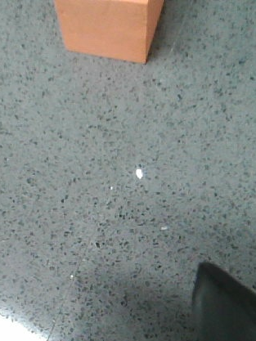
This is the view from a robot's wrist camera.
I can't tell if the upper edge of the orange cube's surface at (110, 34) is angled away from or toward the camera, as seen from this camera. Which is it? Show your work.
Normal (right, down, forward): x=-0.25, y=0.91, z=-0.33
Result: Toward the camera

